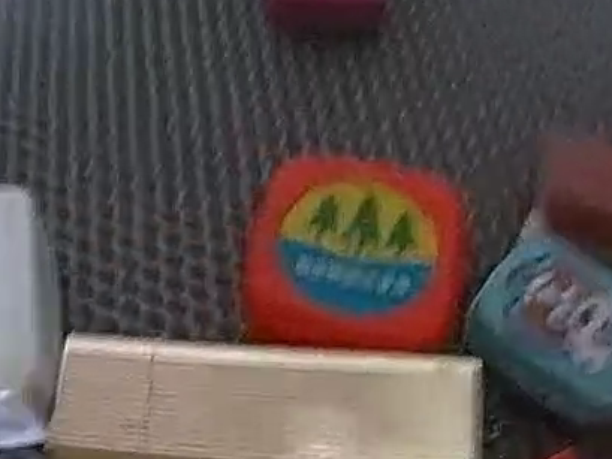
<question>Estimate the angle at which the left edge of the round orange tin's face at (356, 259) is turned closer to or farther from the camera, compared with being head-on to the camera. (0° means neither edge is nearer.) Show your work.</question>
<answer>Normal (right, down, forward): [0.04, -0.52, -0.86]
Result: 6° closer to the camera</answer>
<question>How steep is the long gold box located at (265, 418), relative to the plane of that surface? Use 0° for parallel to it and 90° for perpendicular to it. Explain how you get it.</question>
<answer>Ends: left (48, 402); right (482, 430)
Axis, right to left (right, down, forward): [-1.00, -0.06, -0.03]
Other normal: [0.04, -0.52, -0.86]
Result: 1°</answer>
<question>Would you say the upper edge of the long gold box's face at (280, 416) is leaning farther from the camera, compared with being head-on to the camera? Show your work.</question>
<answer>Normal (right, down, forward): [0.05, -0.41, -0.91]
Result: yep</answer>
